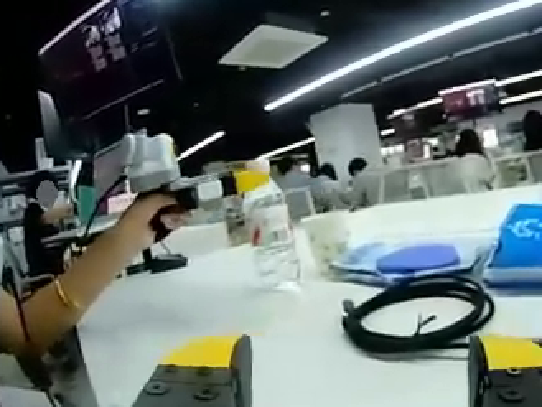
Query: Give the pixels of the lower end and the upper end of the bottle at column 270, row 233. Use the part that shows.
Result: column 284, row 287 and column 258, row 178
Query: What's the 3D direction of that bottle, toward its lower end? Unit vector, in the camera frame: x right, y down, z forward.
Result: [0.22, 0.98, -0.03]
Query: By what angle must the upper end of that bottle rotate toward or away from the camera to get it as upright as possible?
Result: turn it toward the camera by 3°
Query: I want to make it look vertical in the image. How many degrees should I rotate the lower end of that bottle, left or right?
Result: turn it left by 13°
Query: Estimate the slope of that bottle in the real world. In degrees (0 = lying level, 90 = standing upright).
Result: 87°
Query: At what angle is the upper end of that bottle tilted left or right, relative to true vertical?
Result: left by 1°
